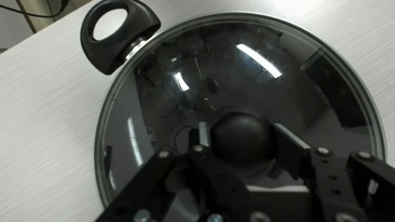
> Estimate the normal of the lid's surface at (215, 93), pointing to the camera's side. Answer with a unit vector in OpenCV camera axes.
[-0.07, -0.16, -0.98]
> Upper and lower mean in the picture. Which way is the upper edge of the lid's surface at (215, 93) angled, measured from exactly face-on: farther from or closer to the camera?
farther
